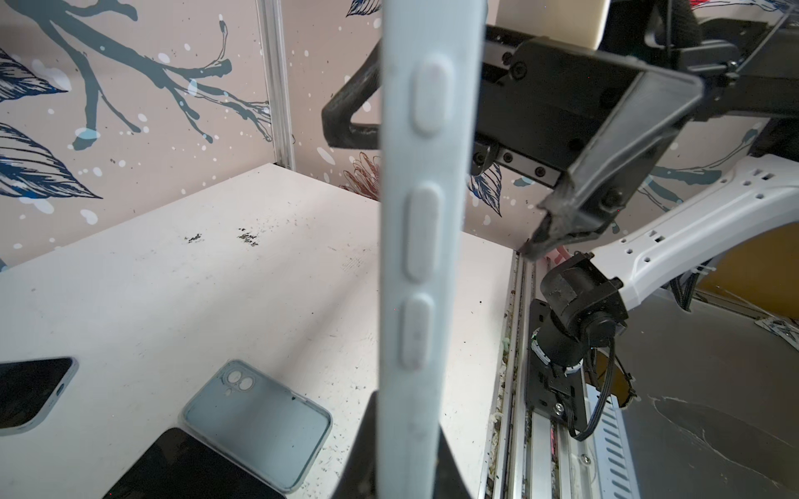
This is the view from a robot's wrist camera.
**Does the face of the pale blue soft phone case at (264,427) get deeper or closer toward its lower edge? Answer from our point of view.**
closer

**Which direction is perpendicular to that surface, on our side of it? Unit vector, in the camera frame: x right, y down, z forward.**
x=0.14, y=-0.80, z=-0.58

